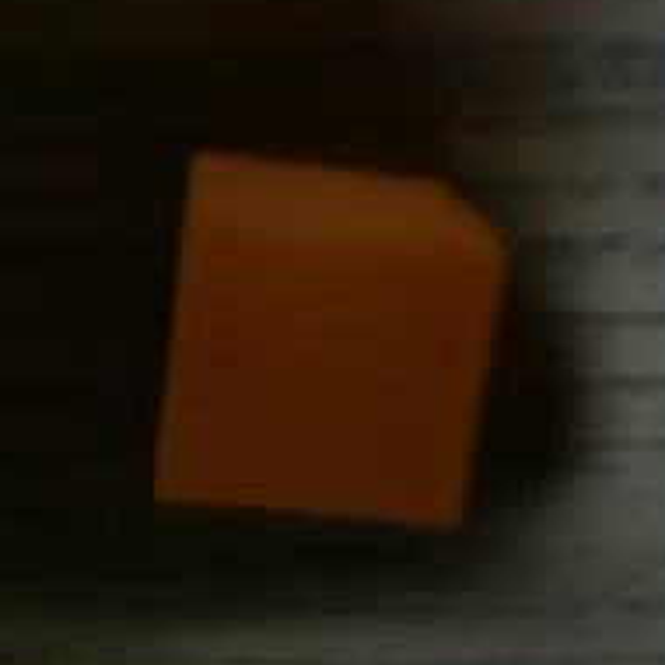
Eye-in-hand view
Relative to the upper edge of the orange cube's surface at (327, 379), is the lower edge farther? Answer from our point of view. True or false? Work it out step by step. Normal (right, down, forward): (0.10, 0.31, -0.95)
Result: true
